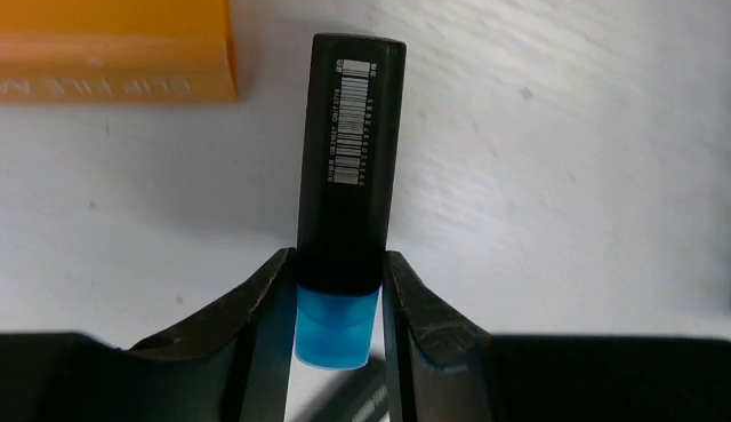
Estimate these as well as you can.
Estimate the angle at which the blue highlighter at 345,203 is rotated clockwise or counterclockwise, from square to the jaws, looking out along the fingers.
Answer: 6° CW
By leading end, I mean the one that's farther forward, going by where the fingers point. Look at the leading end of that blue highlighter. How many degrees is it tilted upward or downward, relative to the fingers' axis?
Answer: 55° up
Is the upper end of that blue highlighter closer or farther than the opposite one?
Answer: Closer
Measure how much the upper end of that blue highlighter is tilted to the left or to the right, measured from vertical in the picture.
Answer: 4° right
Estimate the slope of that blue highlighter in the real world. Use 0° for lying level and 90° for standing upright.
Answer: 8°
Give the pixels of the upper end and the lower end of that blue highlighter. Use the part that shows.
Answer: 358,35 and 333,369
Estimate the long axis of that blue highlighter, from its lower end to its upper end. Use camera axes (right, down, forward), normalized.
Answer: [0.09, -0.96, -0.27]
